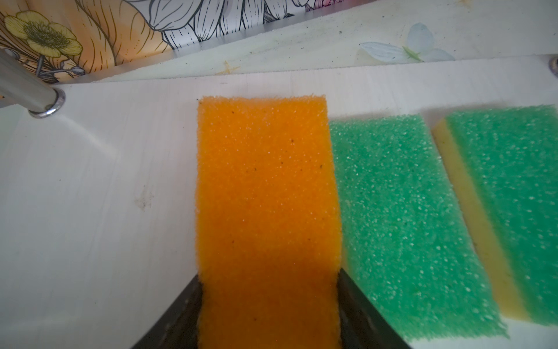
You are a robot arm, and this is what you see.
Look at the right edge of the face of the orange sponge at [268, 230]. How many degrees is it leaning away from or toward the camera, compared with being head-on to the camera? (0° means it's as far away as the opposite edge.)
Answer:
Away by 3 degrees.
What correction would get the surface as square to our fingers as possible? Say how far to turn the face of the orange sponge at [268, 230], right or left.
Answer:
Turn it left by 5 degrees.
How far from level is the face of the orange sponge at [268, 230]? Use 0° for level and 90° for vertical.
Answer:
10 degrees.
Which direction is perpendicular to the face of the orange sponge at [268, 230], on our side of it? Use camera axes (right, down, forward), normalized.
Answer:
(0.10, -0.23, -0.97)
